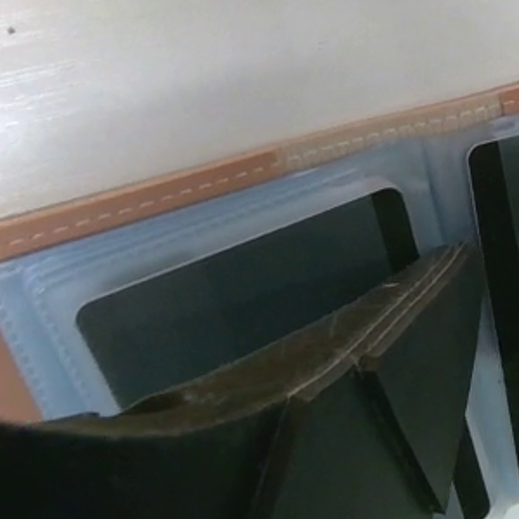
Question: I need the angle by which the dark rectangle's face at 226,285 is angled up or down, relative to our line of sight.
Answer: down by 26°

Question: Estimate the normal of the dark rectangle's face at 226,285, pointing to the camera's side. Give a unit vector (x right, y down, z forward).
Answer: [0.12, 0.41, -0.90]

